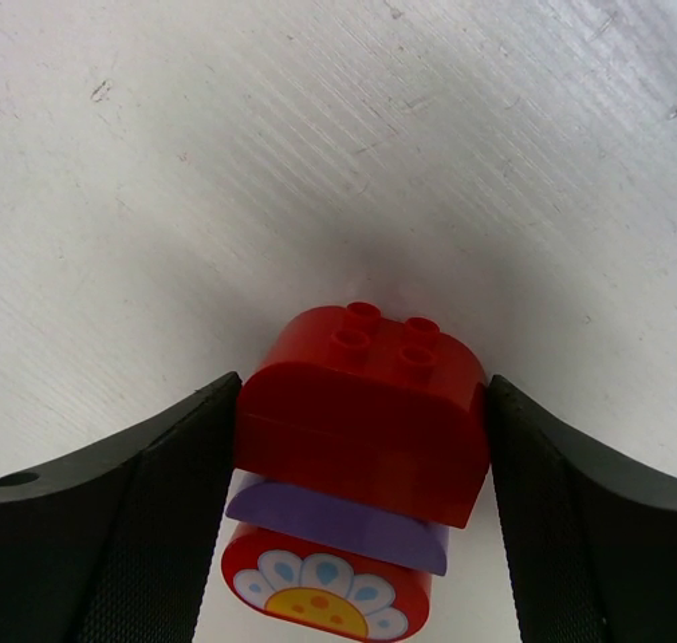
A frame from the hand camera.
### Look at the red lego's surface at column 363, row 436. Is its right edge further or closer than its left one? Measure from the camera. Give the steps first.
Normal (right, down, forward): x=-0.17, y=0.43, z=-0.89
Result: Closer

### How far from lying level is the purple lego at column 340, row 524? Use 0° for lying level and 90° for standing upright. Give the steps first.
Ends: right column 449, row 554; left column 232, row 493
Axis, left to right (right, down, forward): x=0.96, y=0.26, z=-0.14
Up: x=-0.25, y=0.42, z=-0.87
Result: 1 degree

